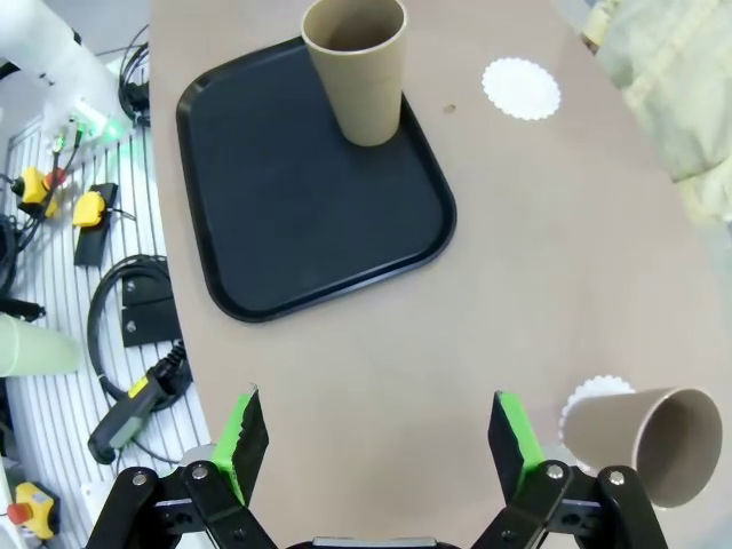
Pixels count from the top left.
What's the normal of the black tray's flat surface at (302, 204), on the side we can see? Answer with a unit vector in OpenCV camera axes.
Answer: [-0.10, -0.23, -0.97]
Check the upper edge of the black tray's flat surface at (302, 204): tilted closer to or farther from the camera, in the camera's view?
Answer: farther
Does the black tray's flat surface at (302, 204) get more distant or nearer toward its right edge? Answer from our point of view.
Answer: nearer
